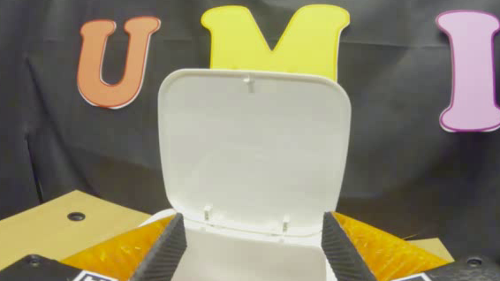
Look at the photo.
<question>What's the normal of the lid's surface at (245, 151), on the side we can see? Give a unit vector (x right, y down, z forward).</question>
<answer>(-0.22, 0.32, -0.92)</answer>
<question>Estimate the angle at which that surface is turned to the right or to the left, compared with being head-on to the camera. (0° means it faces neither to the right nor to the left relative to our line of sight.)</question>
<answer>To the left by 15°</answer>
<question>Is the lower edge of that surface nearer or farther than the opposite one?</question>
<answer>Farther</answer>
